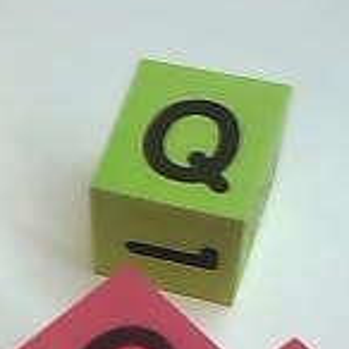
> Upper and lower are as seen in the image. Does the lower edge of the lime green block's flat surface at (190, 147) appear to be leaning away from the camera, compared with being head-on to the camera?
No.
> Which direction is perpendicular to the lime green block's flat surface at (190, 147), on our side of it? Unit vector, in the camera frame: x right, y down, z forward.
x=0.01, y=-0.60, z=-0.80
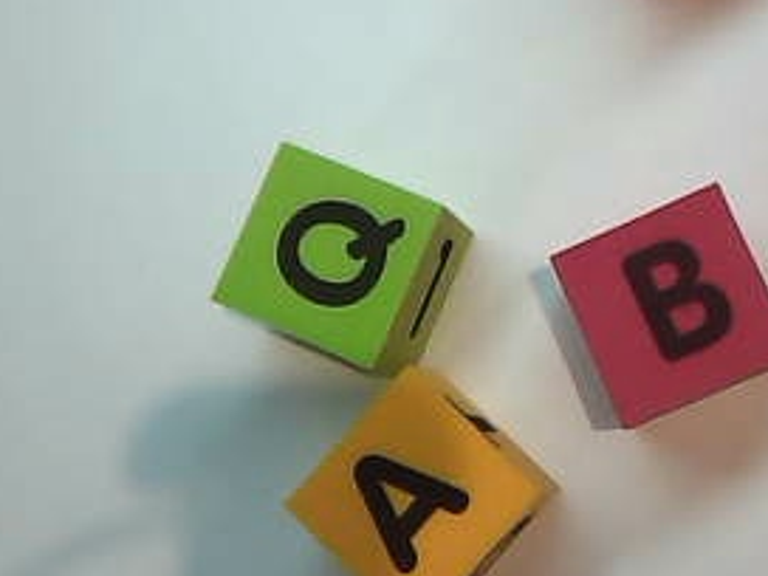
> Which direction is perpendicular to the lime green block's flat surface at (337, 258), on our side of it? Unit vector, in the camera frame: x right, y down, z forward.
x=-0.23, y=-0.09, z=-0.97
